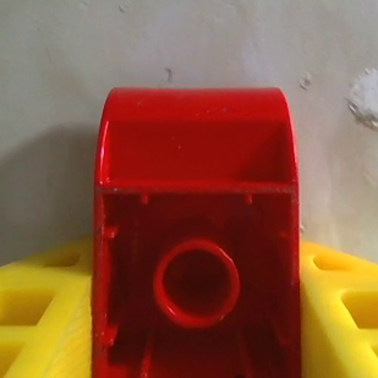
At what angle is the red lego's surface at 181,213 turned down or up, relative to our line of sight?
10 degrees down

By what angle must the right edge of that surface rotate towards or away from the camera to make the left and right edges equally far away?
turn it 1 degree towards the camera

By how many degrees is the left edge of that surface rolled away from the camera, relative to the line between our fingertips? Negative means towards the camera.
-2

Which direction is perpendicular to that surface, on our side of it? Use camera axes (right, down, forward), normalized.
(0.02, 0.12, -0.99)

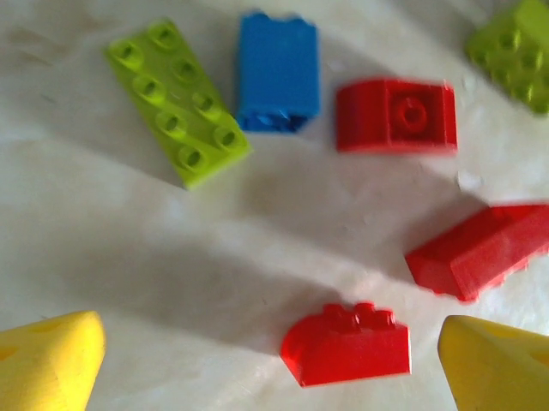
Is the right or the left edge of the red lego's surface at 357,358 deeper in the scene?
right

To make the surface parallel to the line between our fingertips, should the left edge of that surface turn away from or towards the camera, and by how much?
turn it 9 degrees away from the camera

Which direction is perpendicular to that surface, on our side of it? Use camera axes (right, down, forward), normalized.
(0.17, -0.05, -0.98)

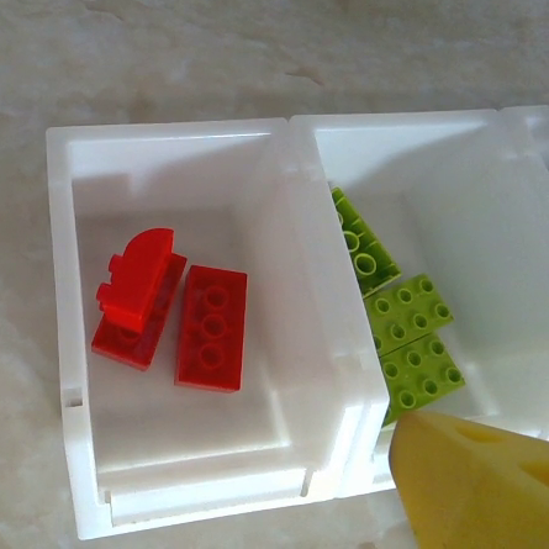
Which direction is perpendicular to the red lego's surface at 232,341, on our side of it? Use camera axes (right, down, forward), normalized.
(0.28, -0.30, -0.91)

